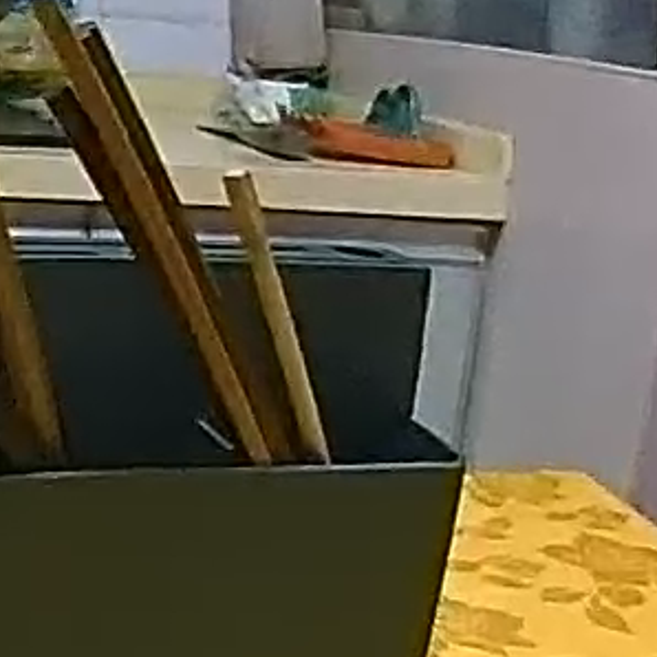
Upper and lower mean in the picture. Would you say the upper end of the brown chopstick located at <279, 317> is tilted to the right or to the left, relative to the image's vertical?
To the left
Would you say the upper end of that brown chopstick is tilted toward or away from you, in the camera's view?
Toward me
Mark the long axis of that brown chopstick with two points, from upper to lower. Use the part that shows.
<234, 171> and <320, 464>
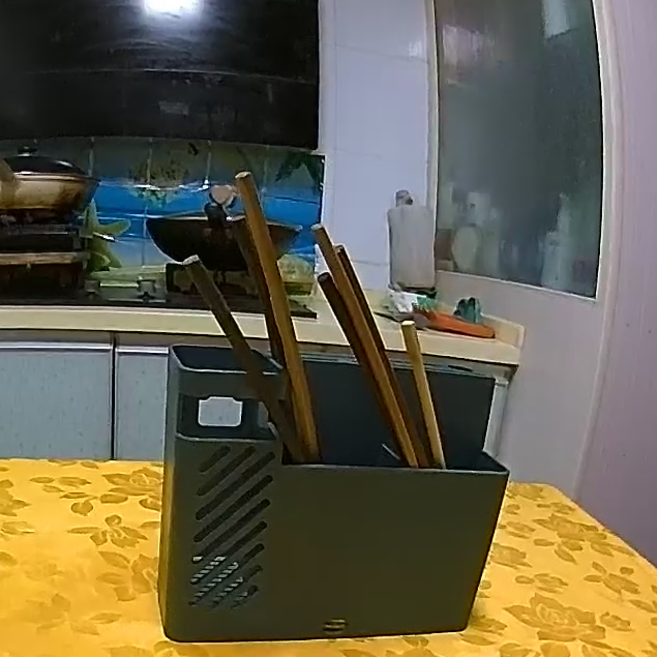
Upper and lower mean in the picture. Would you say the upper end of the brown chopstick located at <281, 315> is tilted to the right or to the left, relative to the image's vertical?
To the left
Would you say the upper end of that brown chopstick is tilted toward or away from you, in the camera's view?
Toward me
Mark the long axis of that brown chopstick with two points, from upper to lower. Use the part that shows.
<240, 172> and <314, 462>
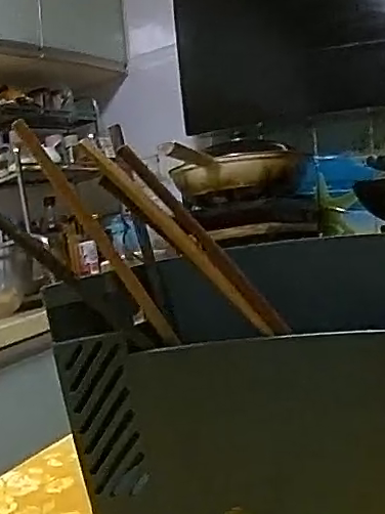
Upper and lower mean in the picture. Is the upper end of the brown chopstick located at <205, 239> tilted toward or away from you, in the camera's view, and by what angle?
Away from me by 7 degrees
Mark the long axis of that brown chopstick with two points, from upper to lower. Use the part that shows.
<119, 148> and <288, 335>
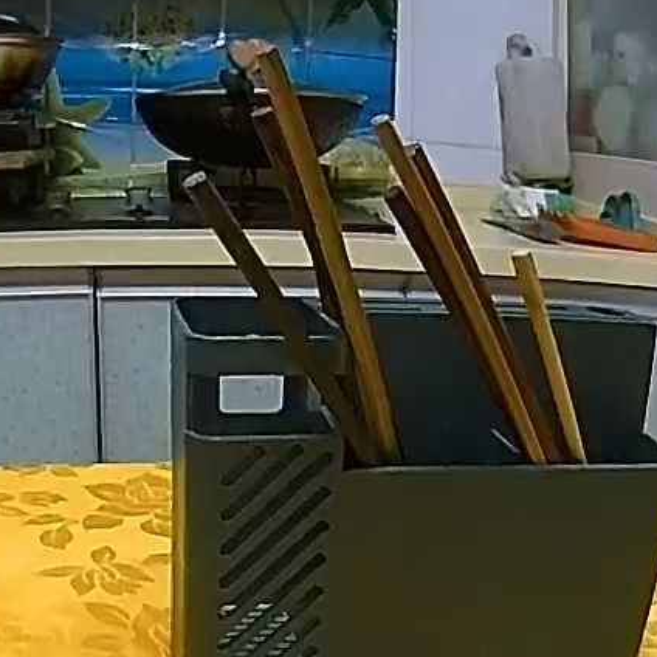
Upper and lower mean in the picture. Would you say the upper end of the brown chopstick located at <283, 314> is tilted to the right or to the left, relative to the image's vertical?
To the left
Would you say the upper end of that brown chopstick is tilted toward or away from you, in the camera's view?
Toward me
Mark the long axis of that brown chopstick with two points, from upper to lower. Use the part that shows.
<189, 172> and <371, 460>
